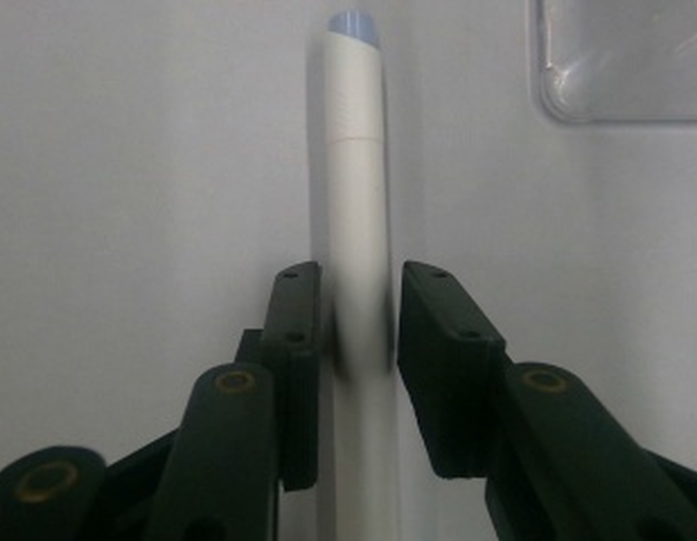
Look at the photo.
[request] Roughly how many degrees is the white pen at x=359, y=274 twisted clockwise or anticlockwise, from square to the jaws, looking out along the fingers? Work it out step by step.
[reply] Ends: upper x=352, y=11; lower x=365, y=540
Axis, lower to upper (right, down, forward): [-0.03, -1.00, -0.01]
Fingers: [-0.08, -0.31, 0.95]
Result: 2 degrees anticlockwise
